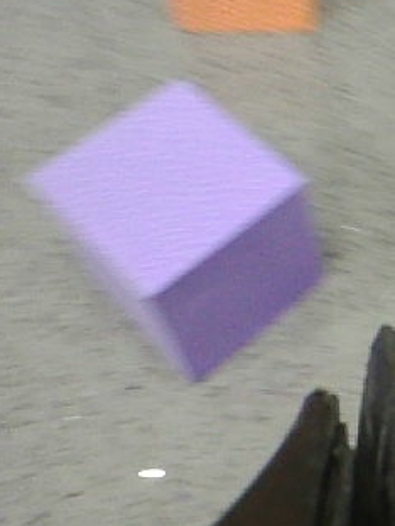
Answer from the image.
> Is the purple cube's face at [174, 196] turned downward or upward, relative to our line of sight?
Upward.
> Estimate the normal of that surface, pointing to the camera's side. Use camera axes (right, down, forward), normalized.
[-0.21, -0.52, -0.83]
